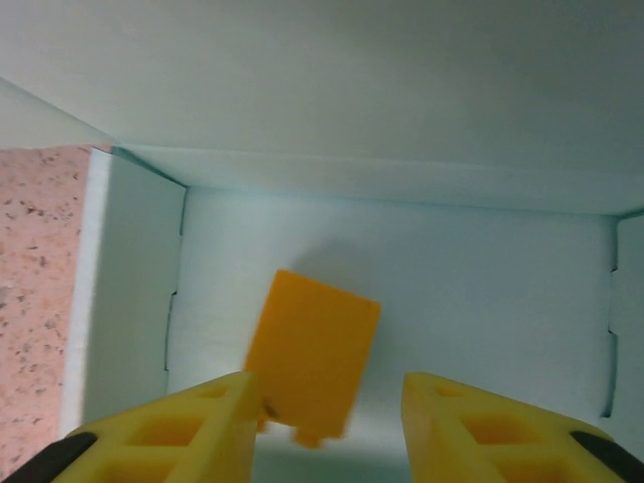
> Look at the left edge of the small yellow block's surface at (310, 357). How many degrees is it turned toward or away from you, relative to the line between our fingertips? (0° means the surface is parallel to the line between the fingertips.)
toward by 1 degree
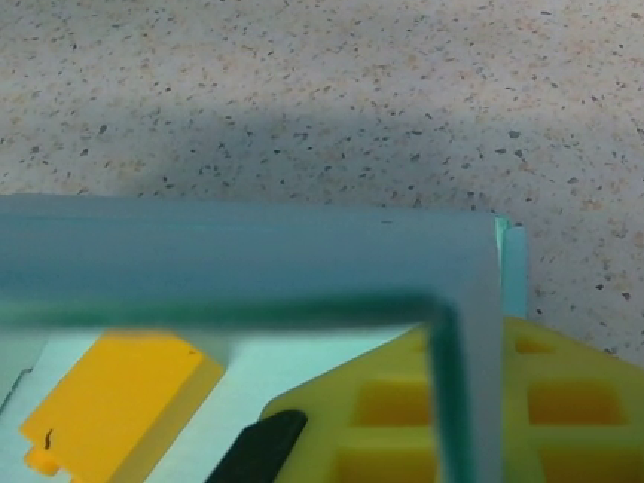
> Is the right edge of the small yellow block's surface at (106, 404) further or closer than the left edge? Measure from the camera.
closer
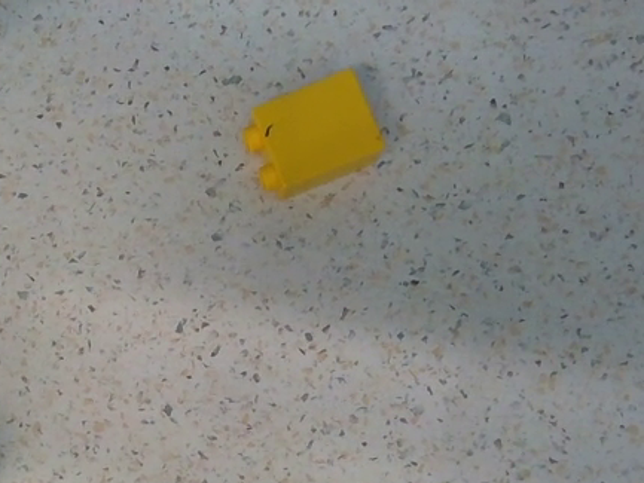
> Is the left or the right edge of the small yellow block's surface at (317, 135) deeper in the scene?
right
